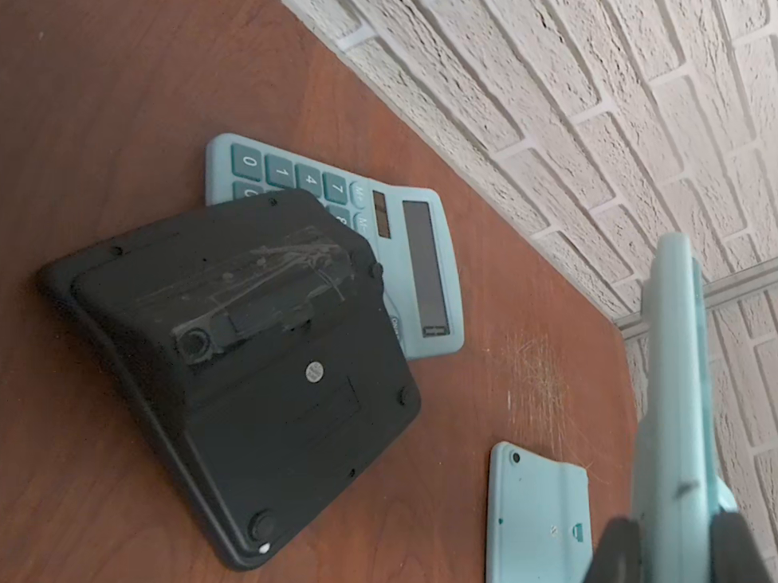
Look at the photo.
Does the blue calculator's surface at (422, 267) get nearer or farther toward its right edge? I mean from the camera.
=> Farther
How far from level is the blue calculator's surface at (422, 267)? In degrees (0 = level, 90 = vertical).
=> 18 deg
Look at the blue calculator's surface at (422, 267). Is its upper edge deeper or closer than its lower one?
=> Deeper
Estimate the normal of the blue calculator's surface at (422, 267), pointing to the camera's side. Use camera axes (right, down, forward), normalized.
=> [0.50, -0.35, -0.79]
